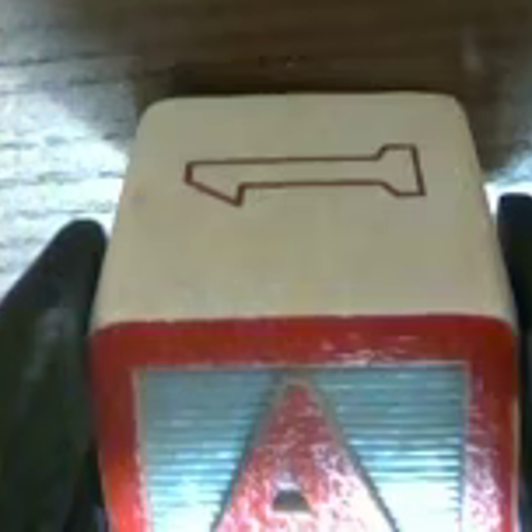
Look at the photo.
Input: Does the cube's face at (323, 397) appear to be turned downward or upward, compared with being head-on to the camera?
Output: down
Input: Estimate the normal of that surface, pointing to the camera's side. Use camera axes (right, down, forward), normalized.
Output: x=-0.03, y=0.49, z=-0.87
